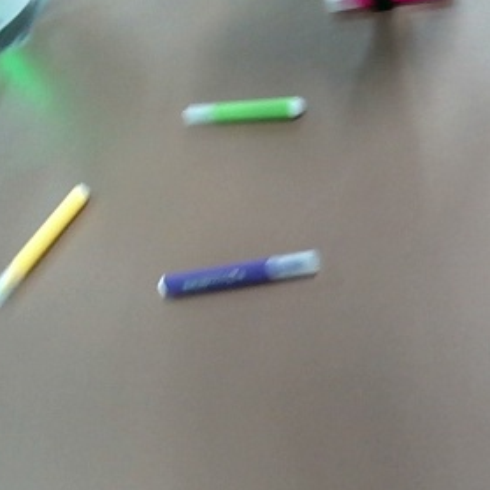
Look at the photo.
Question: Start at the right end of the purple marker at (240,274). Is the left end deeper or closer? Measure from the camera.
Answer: Deeper

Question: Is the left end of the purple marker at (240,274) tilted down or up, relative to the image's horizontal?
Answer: Down

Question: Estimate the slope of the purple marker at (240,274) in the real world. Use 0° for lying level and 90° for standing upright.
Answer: 1°

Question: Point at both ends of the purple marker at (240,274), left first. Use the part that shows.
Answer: (158,288) and (320,261)

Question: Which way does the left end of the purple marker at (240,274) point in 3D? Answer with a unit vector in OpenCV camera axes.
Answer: x=-0.85, y=0.17, z=0.50

